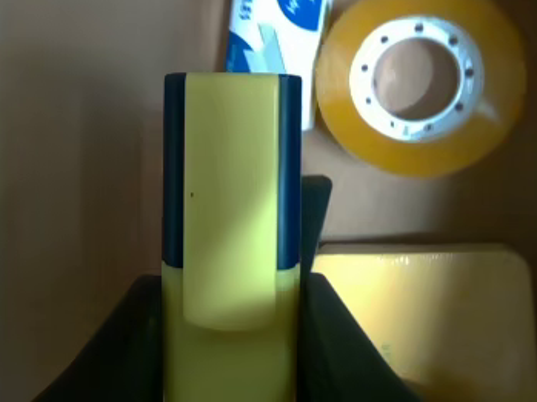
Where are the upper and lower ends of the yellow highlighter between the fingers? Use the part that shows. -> <230, 74> and <232, 401>
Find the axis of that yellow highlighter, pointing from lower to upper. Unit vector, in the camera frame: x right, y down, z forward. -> x=0.00, y=-1.00, z=-0.08
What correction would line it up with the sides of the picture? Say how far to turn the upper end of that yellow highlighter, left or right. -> 0 deg.
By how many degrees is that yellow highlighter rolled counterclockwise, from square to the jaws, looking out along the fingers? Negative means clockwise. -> 1
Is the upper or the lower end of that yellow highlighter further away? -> Lower.
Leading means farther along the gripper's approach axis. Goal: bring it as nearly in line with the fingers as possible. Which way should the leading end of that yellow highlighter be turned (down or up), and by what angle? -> Turn it down by 60 deg.
